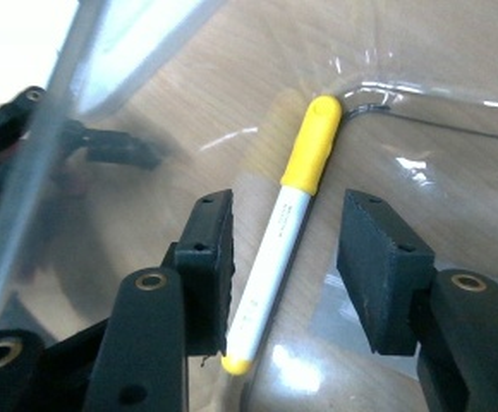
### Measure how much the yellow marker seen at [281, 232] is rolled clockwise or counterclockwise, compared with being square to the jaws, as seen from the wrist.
Clockwise by 21 deg

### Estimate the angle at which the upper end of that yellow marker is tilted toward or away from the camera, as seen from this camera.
0 deg

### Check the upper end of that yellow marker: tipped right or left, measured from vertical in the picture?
Right

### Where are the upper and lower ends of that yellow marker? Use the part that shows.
[331, 96] and [230, 373]

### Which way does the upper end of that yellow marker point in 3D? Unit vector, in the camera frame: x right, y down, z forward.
x=0.35, y=-0.94, z=0.04

